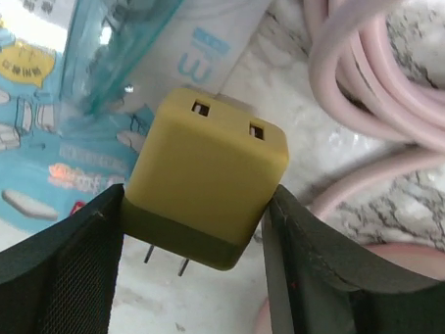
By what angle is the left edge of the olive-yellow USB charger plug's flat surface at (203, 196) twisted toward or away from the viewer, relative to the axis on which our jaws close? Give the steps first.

Normal (right, down, forward): [0.01, 0.42, -0.91]
Line between the fingertips: [1.00, 0.00, 0.03]
Result: away by 1°

